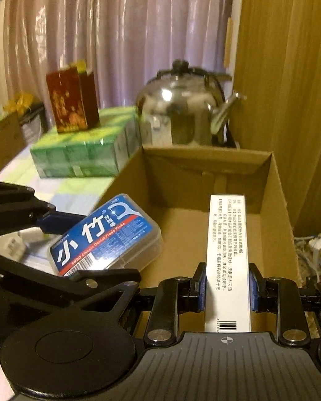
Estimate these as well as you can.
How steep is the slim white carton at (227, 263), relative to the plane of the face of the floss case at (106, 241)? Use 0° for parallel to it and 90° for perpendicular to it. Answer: 2 deg
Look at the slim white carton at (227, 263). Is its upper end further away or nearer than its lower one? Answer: further away
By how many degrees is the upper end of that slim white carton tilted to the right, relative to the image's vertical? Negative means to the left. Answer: -1
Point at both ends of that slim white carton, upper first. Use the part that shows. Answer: (226, 194) and (228, 332)
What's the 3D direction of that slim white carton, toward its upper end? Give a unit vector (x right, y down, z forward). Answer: x=0.16, y=-0.76, z=0.63
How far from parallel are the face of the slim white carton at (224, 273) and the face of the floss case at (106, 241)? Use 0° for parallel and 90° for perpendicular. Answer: 3 deg
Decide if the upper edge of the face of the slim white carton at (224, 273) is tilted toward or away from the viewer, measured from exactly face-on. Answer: away from the viewer
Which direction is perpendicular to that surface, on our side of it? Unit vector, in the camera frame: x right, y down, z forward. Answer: x=-0.19, y=-0.65, z=-0.74
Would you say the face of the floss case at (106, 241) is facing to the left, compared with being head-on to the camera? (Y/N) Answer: Y
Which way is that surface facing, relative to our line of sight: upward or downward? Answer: upward
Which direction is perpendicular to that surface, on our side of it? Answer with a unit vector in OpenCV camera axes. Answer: x=-0.15, y=-0.67, z=-0.72
